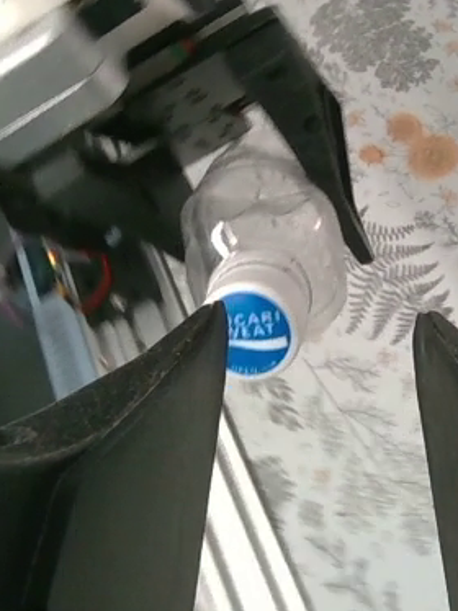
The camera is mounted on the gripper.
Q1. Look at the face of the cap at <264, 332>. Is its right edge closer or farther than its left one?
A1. closer

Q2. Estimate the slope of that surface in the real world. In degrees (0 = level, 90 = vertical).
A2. 40 deg

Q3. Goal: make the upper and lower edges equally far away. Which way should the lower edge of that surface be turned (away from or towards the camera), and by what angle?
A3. turn it towards the camera by 22 deg

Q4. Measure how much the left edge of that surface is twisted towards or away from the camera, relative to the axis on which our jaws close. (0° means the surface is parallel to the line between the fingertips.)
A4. away from the camera by 3 deg

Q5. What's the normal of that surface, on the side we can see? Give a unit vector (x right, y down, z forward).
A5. x=-0.19, y=0.33, z=-0.92

